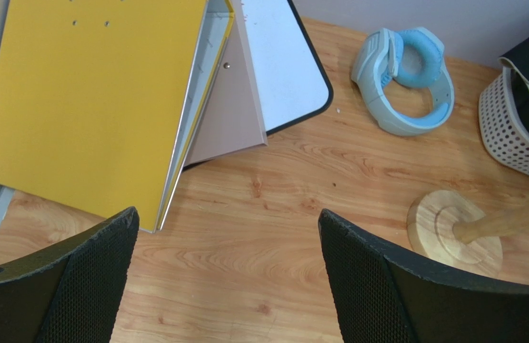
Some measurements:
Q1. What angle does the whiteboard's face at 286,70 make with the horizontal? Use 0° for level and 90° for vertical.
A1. 33°

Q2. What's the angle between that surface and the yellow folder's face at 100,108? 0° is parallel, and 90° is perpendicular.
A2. 3°

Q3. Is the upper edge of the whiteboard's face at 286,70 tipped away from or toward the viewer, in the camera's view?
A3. away

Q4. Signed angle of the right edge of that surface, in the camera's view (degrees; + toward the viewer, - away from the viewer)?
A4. 8

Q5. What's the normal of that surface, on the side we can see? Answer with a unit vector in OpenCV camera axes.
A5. (-0.18, -0.12, -0.98)

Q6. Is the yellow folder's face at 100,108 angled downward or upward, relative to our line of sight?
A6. up

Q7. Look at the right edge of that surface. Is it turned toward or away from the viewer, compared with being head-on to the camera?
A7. toward

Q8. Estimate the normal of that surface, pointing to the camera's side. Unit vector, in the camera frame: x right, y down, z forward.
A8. (-0.22, -0.10, -0.97)

